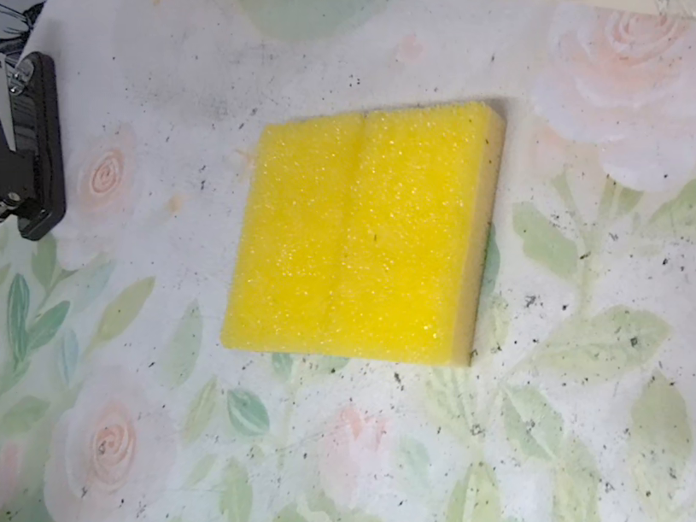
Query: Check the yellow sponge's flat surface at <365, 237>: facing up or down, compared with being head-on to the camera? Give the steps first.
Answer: Normal (right, down, forward): [-0.69, -0.28, -0.67]
Result: up
